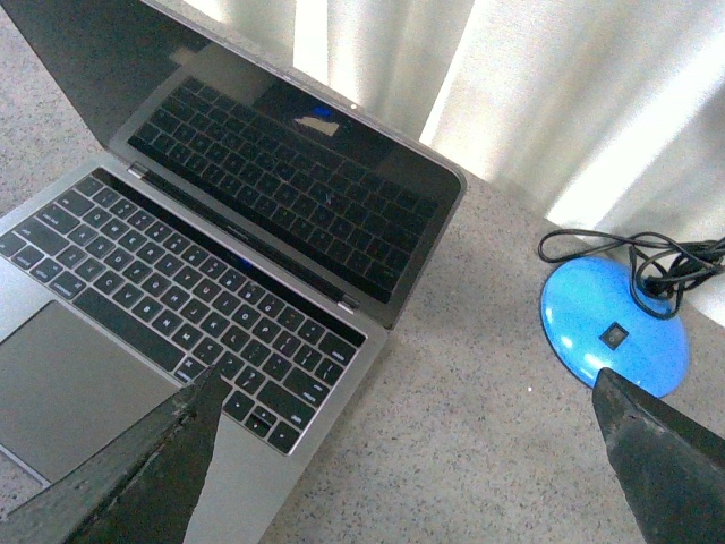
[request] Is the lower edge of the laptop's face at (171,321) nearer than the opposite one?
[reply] Yep.
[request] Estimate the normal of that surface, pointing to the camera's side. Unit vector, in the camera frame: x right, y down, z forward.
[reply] [0.16, -0.51, -0.85]
